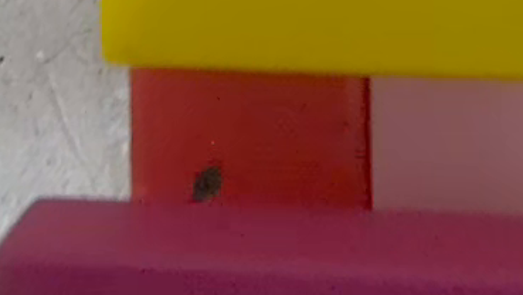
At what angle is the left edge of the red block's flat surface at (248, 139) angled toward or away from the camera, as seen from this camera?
away from the camera by 11°
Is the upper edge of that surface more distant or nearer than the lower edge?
nearer
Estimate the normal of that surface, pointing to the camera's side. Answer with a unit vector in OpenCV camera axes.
[-0.16, 0.35, -0.92]
